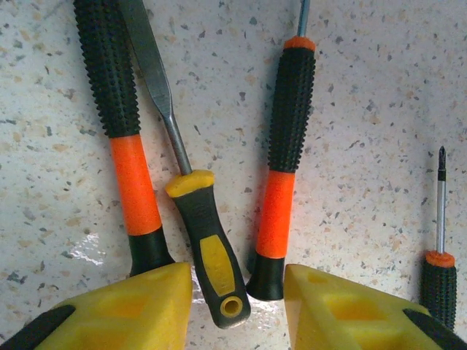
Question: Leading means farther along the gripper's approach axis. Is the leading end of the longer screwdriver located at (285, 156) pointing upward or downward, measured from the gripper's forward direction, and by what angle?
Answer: 71 degrees up

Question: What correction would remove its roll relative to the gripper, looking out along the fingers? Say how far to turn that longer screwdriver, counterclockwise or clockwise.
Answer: turn it 6 degrees CCW

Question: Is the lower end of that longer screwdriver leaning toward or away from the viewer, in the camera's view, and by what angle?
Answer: 5 degrees away

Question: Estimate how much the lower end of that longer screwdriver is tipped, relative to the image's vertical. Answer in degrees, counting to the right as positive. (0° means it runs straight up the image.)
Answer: -7

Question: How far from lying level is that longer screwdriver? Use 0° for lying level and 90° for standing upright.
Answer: 0 degrees

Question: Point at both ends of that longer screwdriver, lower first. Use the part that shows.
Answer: (265, 300) and (304, 0)

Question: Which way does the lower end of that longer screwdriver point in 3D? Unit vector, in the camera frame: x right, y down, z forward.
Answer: [-0.10, 0.98, 0.15]

